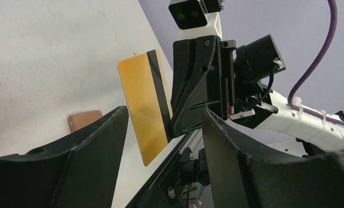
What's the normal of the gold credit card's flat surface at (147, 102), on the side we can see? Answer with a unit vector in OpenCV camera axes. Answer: (0.82, 0.00, -0.57)
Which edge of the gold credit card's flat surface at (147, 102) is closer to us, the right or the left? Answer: the left edge
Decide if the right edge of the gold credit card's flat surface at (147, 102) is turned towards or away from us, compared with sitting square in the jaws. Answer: away from us
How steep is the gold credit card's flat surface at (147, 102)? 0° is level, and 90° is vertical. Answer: 19°
